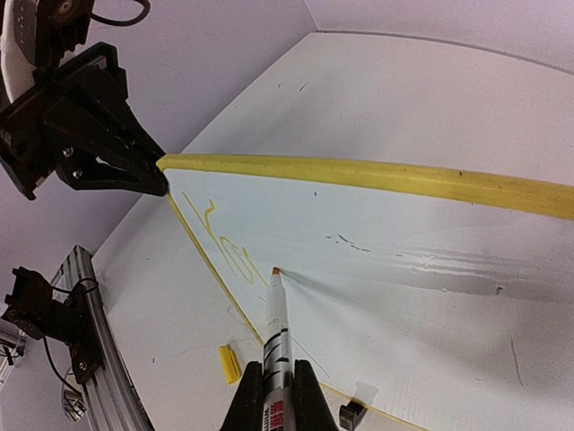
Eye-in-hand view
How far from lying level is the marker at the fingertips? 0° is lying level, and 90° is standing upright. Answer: 24°.
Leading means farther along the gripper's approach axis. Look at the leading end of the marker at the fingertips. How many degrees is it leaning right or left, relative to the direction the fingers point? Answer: Left by 1°.
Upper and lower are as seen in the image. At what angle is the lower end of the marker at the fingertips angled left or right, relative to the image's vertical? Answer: Right by 1°.
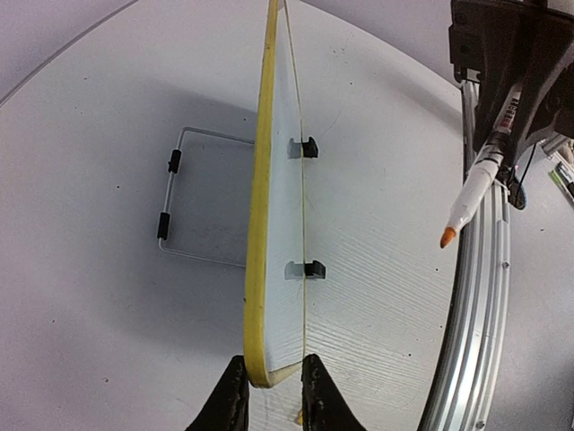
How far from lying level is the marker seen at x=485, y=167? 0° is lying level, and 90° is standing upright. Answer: 12°.
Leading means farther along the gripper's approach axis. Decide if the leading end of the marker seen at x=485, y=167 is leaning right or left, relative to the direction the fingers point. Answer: Right.
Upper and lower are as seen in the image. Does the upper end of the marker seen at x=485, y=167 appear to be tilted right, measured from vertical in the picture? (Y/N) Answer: Y
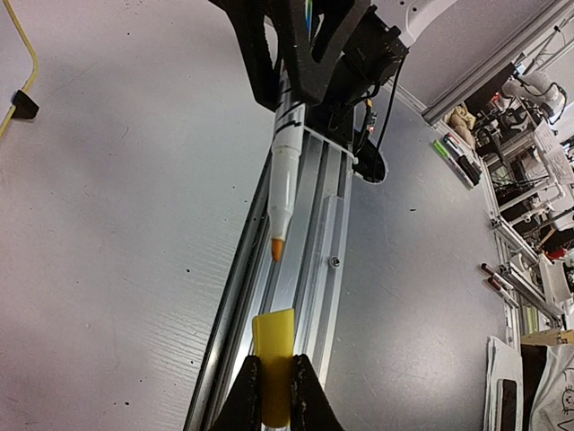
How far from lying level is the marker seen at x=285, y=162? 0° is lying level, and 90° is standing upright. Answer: 19°.
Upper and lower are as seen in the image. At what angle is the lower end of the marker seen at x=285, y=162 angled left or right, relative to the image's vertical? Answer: Left by 5°.
